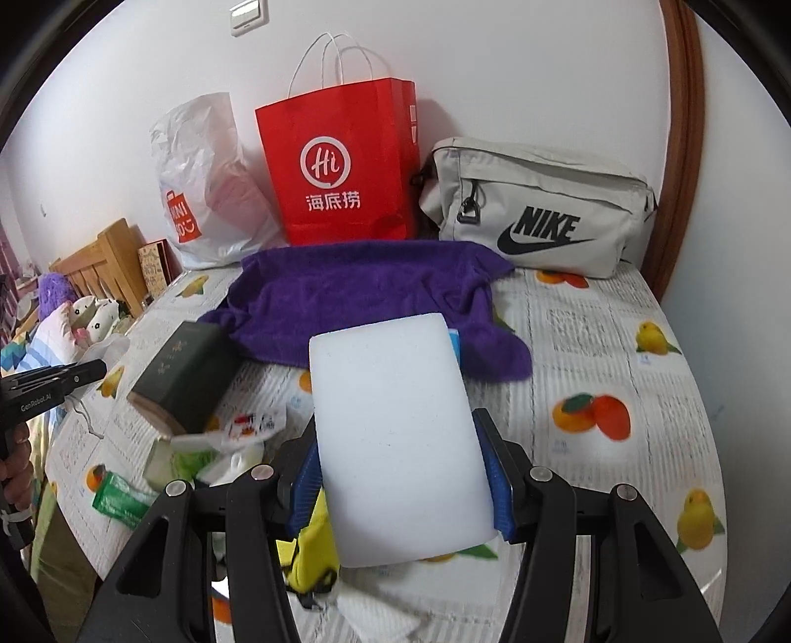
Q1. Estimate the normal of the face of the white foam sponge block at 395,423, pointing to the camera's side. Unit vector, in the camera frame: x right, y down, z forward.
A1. (-0.03, -0.57, -0.82)

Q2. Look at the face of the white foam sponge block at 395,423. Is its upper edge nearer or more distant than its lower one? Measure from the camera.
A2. more distant

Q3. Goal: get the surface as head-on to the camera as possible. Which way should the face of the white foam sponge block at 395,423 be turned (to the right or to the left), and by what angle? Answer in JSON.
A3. {"turn": "right", "degrees": 2}

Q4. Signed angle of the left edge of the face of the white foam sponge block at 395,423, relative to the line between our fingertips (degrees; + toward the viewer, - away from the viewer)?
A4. -1

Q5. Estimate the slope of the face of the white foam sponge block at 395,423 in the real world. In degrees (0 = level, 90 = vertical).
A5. 15 degrees

